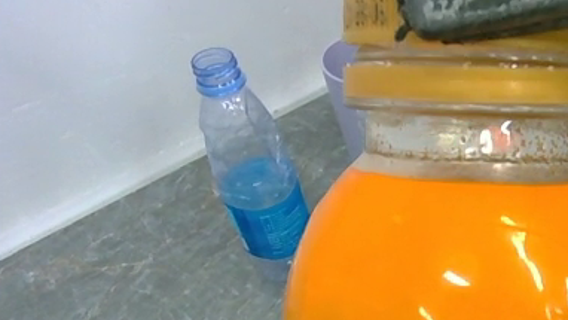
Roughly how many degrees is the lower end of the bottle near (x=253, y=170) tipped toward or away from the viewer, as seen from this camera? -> Away from the viewer by 32 deg
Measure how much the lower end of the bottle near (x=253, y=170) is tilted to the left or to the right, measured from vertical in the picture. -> To the right by 19 deg
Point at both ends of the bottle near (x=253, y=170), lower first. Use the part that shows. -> (x=291, y=278) and (x=210, y=48)
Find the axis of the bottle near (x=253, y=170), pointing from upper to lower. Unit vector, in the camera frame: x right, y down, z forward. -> (0.22, 0.83, 0.50)
